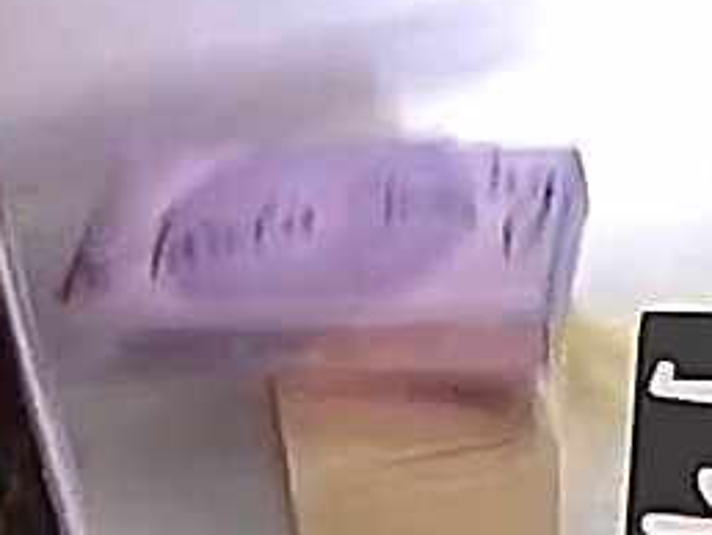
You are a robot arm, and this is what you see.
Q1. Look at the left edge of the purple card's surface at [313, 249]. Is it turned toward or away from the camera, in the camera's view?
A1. away

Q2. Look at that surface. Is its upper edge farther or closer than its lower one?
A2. farther

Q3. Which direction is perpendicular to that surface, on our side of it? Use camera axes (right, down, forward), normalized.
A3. x=-0.16, y=-0.75, z=-0.64

